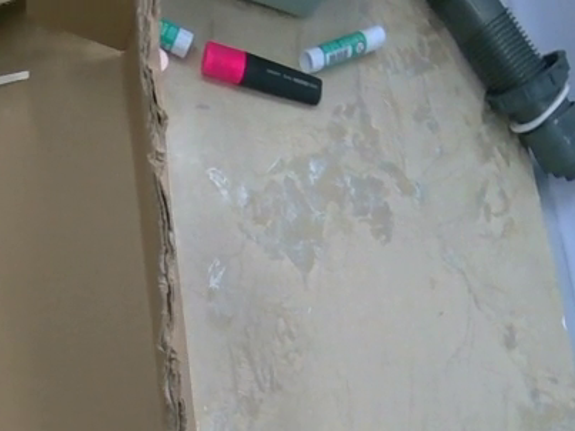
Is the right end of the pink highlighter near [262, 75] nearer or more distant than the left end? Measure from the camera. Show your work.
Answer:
Ends: right [322, 94]; left [201, 56]
Axis, left to right (right, down, forward): x=0.89, y=0.22, z=0.40
Result: more distant
